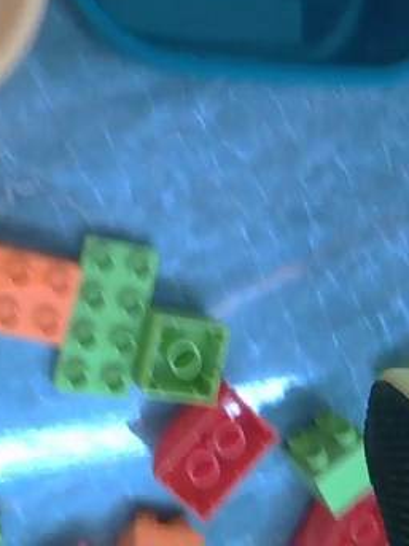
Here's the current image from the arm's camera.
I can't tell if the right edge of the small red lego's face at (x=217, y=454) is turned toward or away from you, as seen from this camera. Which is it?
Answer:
away
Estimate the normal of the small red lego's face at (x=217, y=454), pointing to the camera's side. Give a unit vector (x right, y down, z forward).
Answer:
[0.33, 0.12, -0.94]
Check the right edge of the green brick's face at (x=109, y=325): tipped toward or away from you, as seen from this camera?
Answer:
away
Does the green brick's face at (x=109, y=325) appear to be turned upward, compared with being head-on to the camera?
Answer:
no
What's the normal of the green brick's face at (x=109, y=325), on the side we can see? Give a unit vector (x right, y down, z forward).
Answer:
[0.34, 0.16, -0.93]
